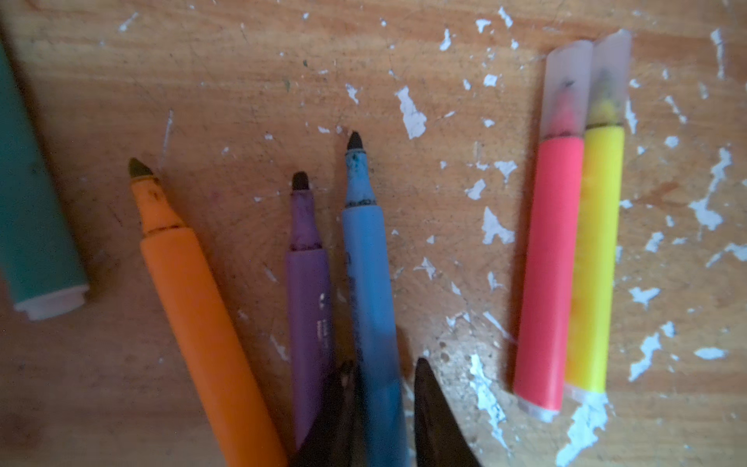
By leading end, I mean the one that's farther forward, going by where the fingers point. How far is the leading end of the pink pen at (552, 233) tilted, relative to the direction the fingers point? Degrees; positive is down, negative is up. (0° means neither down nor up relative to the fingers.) -60
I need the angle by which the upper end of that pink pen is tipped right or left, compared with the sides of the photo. right by 5°
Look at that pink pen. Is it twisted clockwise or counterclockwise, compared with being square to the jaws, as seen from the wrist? clockwise
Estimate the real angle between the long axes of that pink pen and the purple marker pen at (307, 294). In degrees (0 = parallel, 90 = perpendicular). 13°
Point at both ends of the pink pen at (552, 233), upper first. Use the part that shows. (570, 43) and (535, 417)
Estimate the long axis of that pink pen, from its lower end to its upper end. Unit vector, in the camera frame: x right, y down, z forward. (0.14, -0.99, 0.02)
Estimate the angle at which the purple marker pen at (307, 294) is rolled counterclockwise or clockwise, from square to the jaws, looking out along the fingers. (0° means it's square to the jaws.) counterclockwise by 4°
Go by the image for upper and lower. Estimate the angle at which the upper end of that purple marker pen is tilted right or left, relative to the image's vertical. left by 2°
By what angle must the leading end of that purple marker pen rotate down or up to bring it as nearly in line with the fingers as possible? turn it down by 56°
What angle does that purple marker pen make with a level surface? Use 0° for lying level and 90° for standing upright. 5°
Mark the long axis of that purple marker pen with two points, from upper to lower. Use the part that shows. (303, 171) and (312, 443)
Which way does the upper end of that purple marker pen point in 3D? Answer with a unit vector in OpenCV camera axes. (-0.07, -0.99, 0.10)
